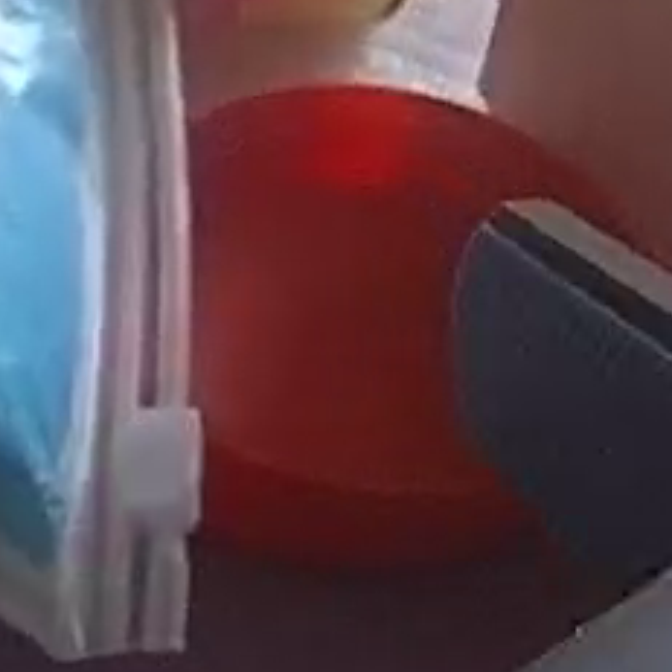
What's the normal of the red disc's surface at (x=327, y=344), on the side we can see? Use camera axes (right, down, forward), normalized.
x=0.23, y=-0.61, z=-0.76
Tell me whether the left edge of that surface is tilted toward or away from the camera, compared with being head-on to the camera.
toward
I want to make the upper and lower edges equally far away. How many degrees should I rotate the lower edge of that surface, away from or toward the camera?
turn it away from the camera by 38°
